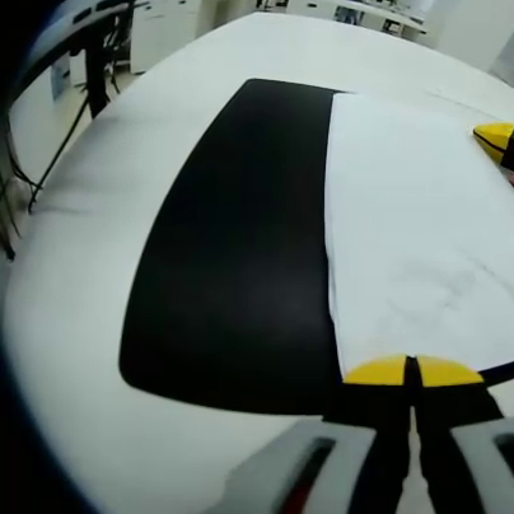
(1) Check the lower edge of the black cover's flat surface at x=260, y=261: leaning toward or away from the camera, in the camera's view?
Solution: toward
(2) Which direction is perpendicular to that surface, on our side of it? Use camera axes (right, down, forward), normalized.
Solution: (-0.07, -0.54, -0.84)
